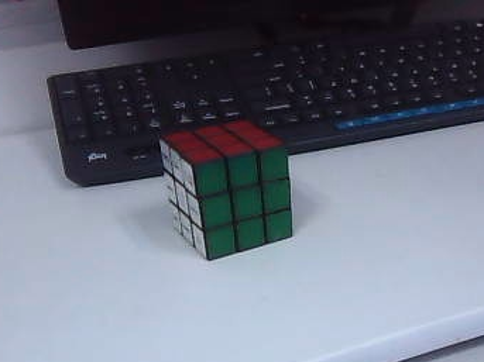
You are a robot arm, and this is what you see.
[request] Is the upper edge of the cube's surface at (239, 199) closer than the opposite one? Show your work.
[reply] Normal (right, down, forward): [0.41, 0.28, -0.87]
Result: yes
